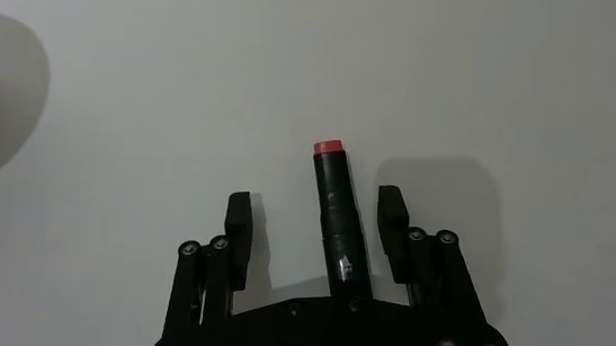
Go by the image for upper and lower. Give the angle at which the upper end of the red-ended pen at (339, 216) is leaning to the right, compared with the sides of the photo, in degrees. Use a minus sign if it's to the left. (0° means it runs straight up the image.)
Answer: -10
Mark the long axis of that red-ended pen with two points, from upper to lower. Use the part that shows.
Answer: (326, 140) and (353, 299)
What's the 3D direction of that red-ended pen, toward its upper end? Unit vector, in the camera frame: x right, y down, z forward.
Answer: x=-0.15, y=-0.97, z=0.20
